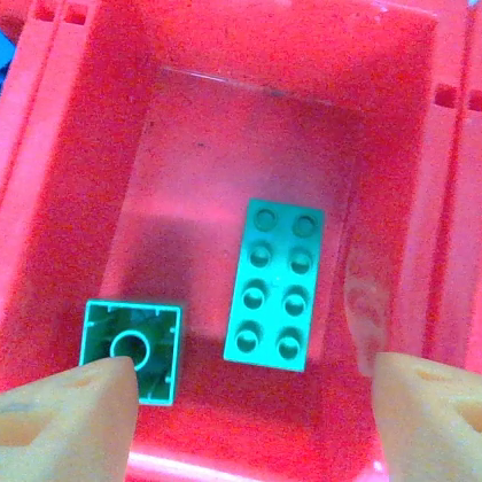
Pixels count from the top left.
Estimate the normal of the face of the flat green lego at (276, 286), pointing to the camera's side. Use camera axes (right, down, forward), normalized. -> (0.06, -0.10, -0.99)
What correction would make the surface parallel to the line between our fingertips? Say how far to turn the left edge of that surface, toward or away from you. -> turn it away from me by 5°
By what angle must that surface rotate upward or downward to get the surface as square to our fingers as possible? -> turn it downward by 35°
